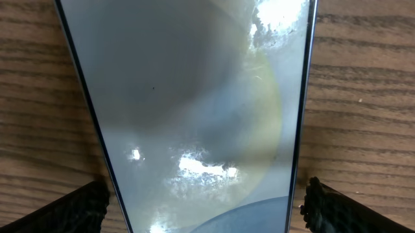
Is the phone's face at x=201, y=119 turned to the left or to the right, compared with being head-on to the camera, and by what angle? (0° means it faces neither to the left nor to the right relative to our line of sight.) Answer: 1 degree to the right.
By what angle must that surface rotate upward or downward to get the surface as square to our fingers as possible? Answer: Turn it 3 degrees downward.
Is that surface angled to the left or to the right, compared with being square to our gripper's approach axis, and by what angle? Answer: 3 degrees to the right.
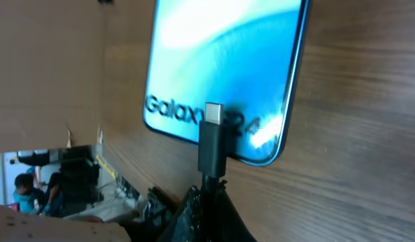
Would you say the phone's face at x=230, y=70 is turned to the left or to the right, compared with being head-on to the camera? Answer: To the left.
